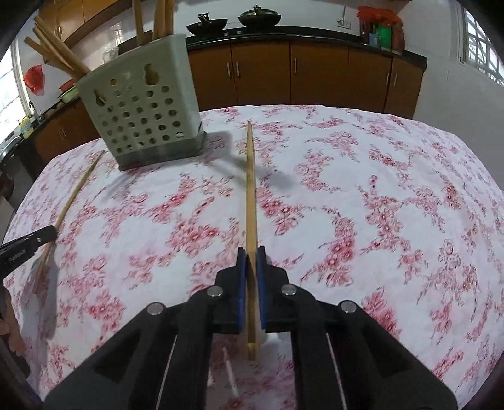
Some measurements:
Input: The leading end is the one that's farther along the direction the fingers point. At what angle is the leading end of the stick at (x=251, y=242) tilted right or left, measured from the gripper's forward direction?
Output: 1° left.
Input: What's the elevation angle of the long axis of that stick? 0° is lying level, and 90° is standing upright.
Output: 0°.
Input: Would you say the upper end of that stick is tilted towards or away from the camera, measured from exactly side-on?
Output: Away from the camera.
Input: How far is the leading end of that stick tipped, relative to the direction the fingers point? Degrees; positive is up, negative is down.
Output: 35
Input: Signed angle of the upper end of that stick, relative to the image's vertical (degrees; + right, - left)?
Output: -1
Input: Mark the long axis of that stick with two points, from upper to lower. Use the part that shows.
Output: (x=249, y=121) and (x=253, y=361)
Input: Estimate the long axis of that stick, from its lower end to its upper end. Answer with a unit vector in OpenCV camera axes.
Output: x=-0.01, y=-0.76, z=0.65
